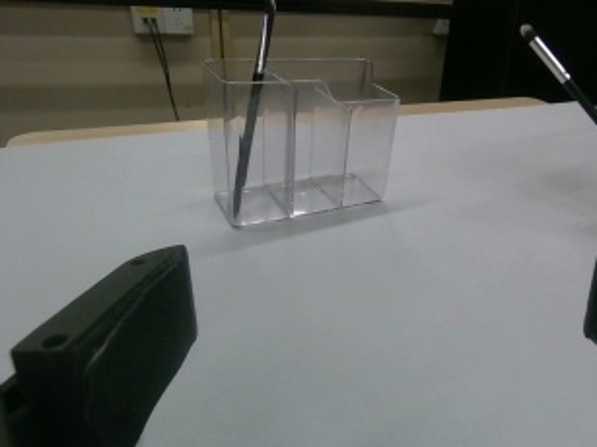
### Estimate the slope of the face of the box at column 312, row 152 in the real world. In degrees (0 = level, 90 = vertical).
89°

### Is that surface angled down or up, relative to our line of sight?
down

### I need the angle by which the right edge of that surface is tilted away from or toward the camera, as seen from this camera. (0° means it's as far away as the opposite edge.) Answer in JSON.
{"direction": "away", "degrees": 27}

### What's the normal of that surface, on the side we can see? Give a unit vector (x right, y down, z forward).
x=0.40, y=0.51, z=-0.76

